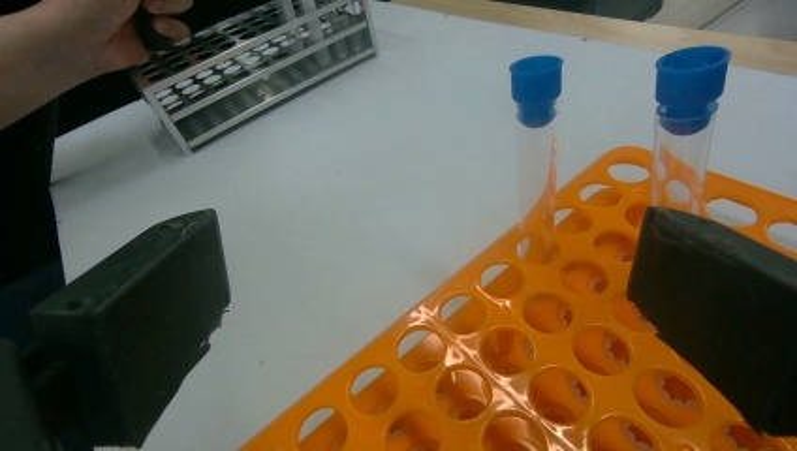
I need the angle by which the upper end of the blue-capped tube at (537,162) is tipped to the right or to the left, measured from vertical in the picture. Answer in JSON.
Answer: {"direction": "left", "degrees": 1}
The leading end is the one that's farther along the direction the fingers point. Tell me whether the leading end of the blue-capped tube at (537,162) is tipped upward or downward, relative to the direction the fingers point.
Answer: Down
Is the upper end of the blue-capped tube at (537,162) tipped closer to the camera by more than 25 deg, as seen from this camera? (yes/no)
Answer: Yes
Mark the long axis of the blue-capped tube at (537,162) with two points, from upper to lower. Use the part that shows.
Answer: (534,56) and (539,262)
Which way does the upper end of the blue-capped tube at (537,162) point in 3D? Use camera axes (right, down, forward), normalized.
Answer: [-0.23, -0.74, -0.63]
